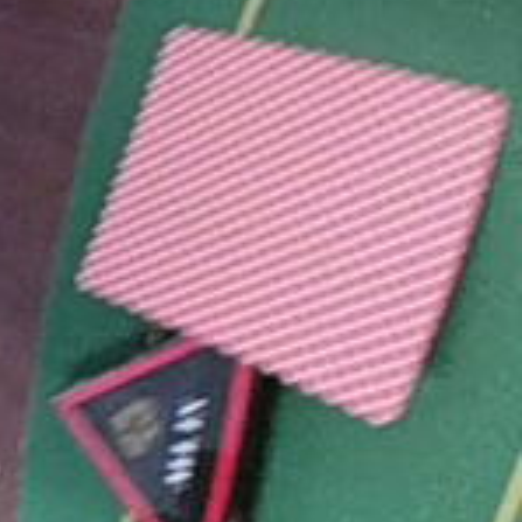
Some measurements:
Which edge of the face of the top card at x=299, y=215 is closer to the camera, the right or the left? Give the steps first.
Normal (right, down, forward): x=-0.48, y=-0.28, z=-0.83
Result: right

